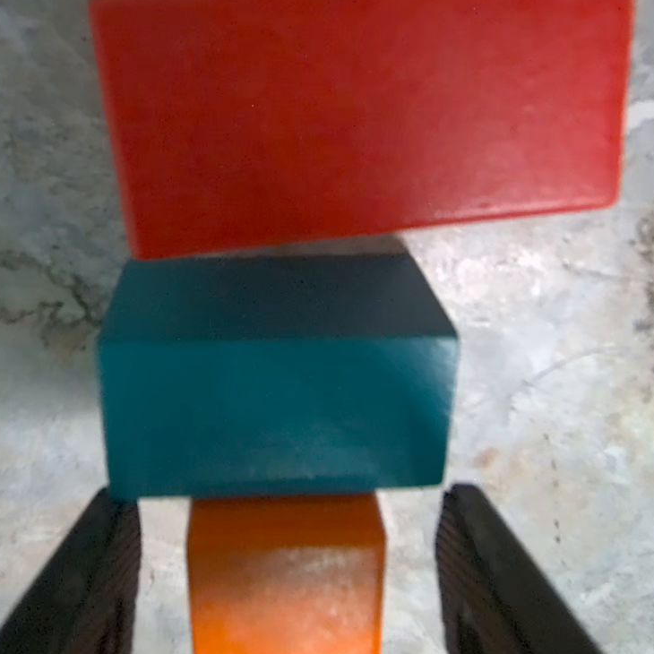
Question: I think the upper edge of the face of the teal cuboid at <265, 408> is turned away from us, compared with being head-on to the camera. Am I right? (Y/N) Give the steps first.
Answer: Normal (right, down, forward): [0.11, 0.47, -0.88]
Result: N

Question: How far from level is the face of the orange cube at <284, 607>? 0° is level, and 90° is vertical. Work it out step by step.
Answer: Normal (right, down, forward): [0.12, 0.52, -0.85]
Up: [0.11, 0.53, -0.84]
Result: 1 degree.

